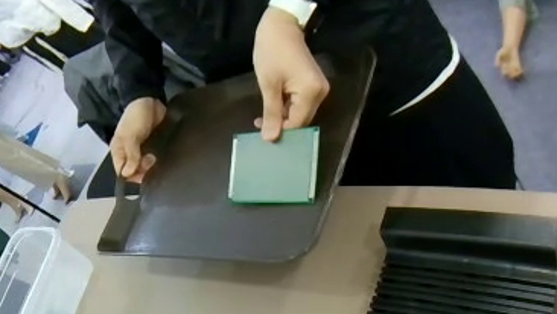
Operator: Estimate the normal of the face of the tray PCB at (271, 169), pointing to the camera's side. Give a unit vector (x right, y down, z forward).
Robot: (-0.49, -0.12, -0.86)
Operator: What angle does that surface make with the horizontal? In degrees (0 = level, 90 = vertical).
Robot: 31 deg
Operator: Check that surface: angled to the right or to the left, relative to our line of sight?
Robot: to the left
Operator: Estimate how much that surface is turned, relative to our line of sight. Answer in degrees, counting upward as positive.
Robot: 6
